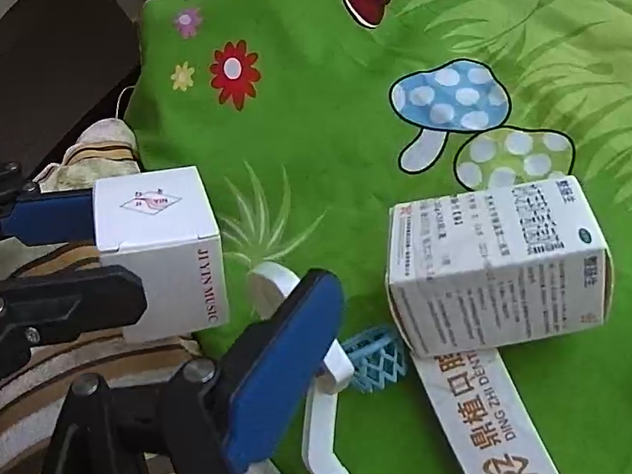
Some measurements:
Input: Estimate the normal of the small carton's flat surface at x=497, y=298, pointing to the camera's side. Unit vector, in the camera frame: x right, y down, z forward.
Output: (-0.19, 0.63, -0.76)
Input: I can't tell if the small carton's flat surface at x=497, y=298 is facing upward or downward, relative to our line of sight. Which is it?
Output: downward
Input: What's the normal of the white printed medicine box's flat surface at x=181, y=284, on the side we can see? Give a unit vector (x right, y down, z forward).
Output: (0.41, 0.53, -0.74)
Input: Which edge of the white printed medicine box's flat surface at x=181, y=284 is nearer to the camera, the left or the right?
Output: the left edge
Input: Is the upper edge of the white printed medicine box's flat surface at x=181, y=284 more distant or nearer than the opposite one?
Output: nearer
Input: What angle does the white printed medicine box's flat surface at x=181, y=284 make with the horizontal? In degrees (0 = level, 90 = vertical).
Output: 70°
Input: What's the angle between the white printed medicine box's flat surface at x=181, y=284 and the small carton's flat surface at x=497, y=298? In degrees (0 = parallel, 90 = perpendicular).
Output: 36°
